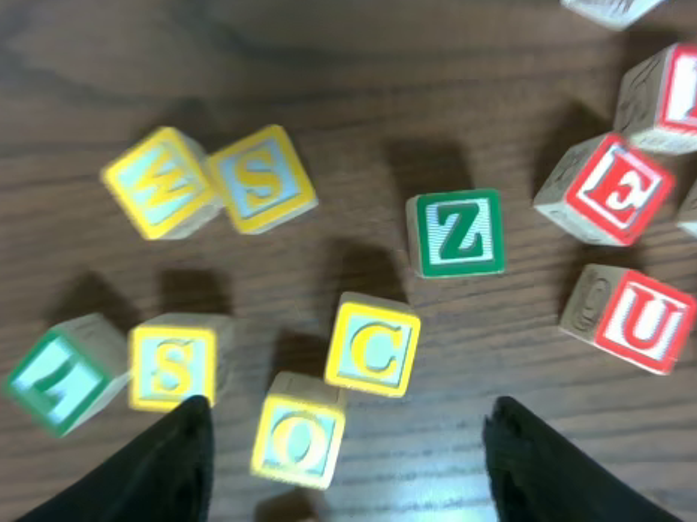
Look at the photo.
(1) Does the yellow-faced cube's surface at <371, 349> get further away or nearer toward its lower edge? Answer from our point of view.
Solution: further away
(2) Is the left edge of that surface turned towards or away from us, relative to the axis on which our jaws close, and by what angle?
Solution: 1 degree away
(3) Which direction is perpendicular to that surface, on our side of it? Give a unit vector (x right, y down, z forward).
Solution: (-0.01, 0.11, -0.99)
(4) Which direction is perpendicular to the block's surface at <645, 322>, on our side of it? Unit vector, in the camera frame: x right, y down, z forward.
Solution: (-0.02, 0.06, -1.00)
